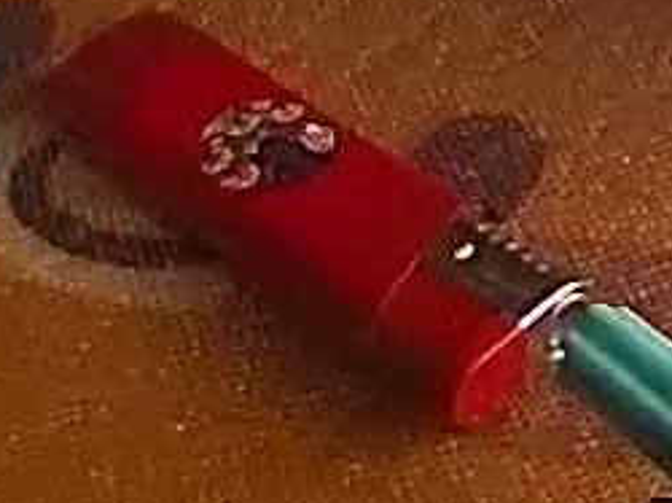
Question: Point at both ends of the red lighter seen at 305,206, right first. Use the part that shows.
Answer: 535,371 and 79,37

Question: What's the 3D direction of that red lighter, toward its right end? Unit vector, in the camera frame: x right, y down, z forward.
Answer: [0.64, 0.46, -0.61]

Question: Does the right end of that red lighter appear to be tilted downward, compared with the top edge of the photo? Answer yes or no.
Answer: Yes.

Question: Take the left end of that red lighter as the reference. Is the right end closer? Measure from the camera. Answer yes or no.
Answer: Yes.

